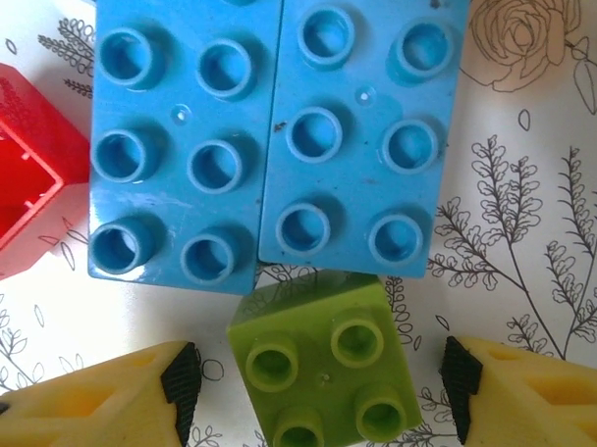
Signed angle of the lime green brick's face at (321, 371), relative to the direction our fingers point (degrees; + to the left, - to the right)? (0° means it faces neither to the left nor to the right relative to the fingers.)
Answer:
0
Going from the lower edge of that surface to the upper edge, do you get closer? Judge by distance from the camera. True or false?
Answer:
true
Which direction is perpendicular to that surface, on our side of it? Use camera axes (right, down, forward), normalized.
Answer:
x=-0.05, y=0.15, z=-0.99
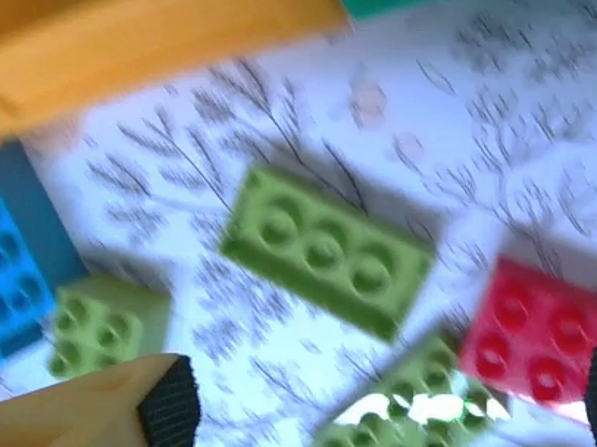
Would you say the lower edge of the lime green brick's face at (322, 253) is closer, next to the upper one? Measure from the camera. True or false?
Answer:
false
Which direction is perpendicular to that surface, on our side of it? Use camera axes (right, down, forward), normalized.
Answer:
x=-0.31, y=0.14, z=-0.94
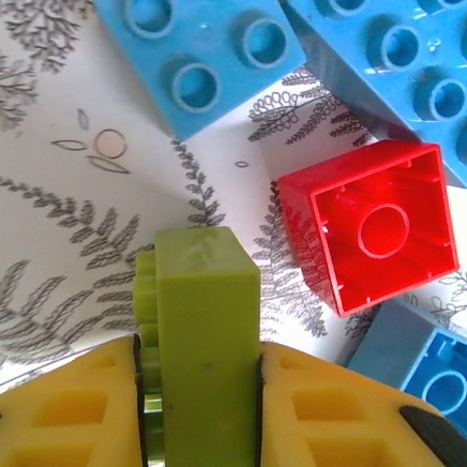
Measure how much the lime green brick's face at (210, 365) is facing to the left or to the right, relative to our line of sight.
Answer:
9° right
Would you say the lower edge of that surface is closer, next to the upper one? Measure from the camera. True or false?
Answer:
false
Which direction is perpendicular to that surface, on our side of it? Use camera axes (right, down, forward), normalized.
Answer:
x=0.19, y=0.25, z=-0.95
